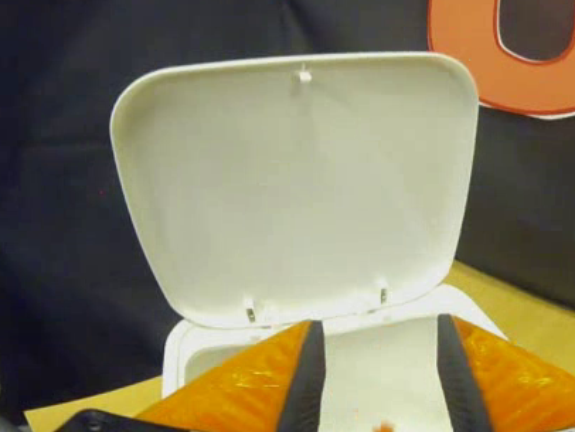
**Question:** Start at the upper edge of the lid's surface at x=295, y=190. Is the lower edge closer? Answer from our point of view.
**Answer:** No.

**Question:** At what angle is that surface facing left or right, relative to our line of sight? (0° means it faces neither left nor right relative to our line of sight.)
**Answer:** 14 degrees right.

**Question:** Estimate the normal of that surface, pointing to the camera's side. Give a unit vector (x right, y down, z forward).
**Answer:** (0.19, 0.60, -0.78)

